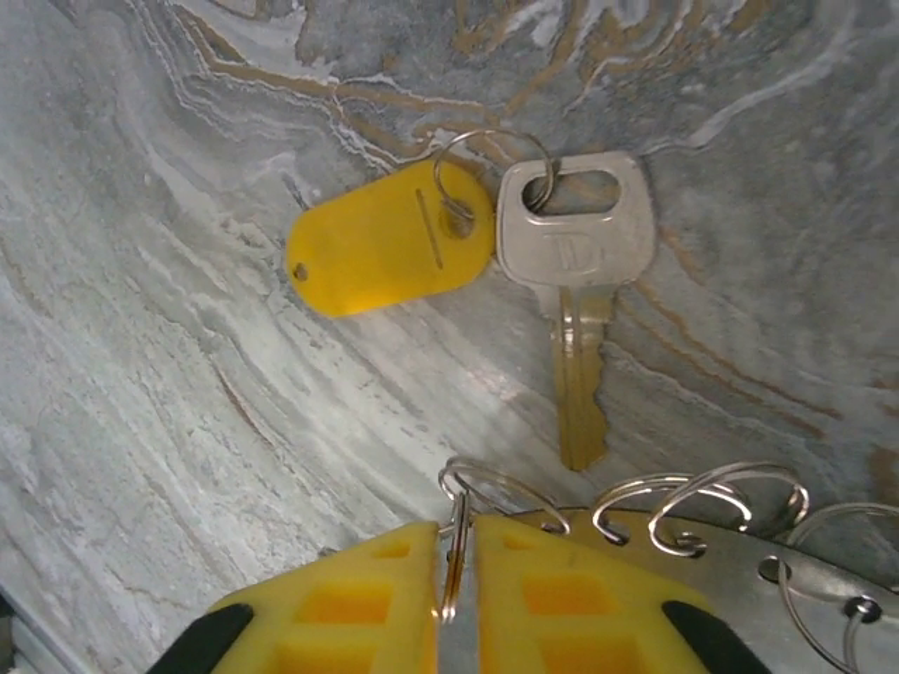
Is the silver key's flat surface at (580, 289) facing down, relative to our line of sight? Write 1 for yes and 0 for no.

1

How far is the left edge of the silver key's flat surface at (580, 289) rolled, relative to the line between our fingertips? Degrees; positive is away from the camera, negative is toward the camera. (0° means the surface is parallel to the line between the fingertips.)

28

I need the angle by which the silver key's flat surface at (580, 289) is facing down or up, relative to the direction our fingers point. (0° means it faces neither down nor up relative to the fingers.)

9° up

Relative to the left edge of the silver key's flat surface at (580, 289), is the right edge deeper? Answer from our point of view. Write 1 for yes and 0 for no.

0

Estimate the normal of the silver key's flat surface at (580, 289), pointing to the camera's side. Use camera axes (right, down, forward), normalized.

x=-0.47, y=0.26, z=-0.84

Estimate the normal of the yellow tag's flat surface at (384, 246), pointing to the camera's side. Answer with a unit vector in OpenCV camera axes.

x=-0.46, y=0.29, z=-0.84

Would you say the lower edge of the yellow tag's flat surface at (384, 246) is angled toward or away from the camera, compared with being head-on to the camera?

away

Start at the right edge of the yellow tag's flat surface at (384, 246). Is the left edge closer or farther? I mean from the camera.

farther

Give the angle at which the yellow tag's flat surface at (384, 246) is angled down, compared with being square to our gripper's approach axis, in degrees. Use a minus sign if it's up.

-7

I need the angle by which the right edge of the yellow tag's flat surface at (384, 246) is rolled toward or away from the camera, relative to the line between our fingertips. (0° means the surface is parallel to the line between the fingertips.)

28° toward

